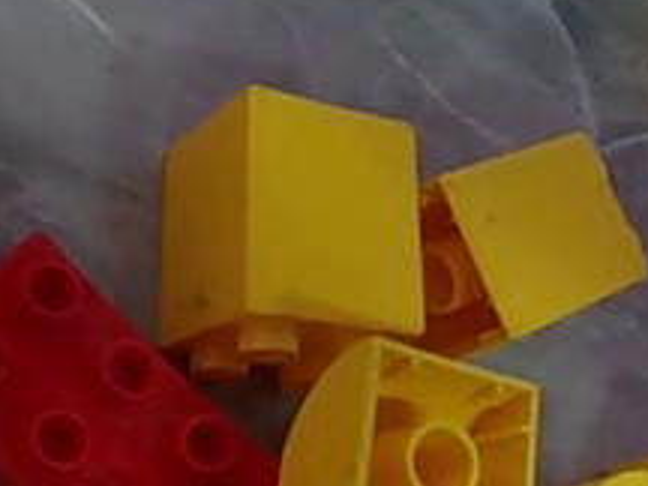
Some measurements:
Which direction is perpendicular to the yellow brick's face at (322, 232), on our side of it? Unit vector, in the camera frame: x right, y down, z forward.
x=0.52, y=-0.29, z=-0.80
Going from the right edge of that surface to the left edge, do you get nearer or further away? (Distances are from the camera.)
Nearer.
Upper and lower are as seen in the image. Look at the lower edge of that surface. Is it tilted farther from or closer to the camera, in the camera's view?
Closer.
